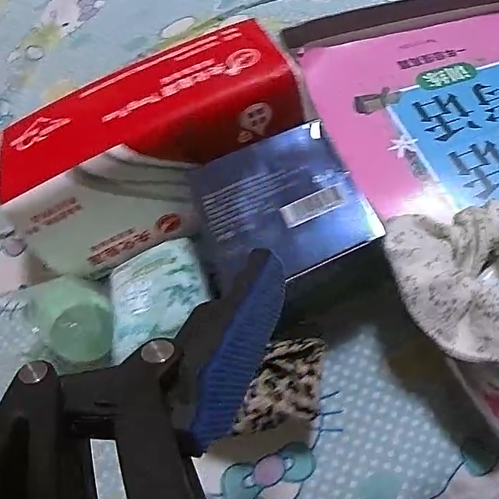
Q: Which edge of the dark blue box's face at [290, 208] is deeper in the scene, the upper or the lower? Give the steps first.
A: Normal (right, down, forward): x=-0.20, y=-0.37, z=-0.91
Result: Upper.
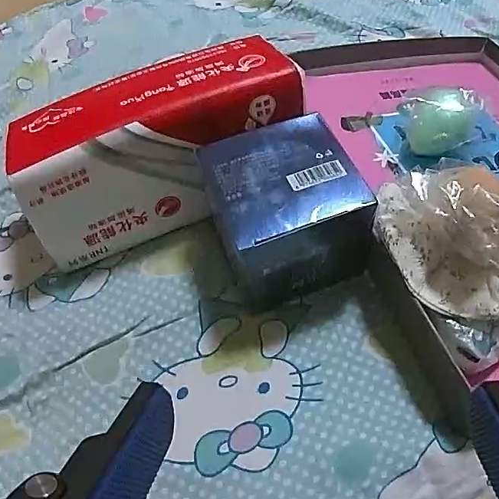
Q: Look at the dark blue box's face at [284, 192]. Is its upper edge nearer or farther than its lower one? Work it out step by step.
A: Normal (right, down, forward): x=-0.08, y=-0.53, z=-0.84
Result: Farther.
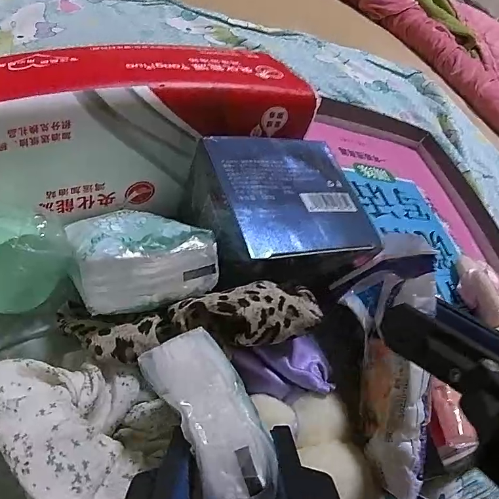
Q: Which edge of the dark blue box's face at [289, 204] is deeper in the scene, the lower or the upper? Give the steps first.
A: Normal (right, down, forward): x=0.34, y=-0.55, z=-0.76
Result: Upper.
